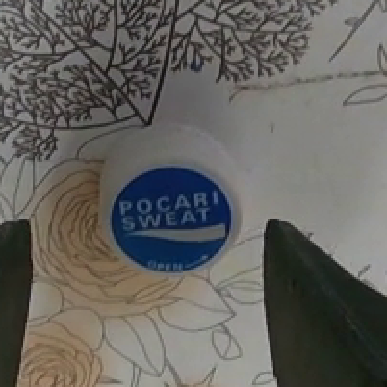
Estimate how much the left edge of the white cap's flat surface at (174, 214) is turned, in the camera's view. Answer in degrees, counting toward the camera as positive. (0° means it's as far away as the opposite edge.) 2
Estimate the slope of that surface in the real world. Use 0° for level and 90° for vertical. 0°
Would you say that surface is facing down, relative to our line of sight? Yep
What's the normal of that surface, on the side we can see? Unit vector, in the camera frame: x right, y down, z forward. x=0.05, y=0.45, z=-0.89
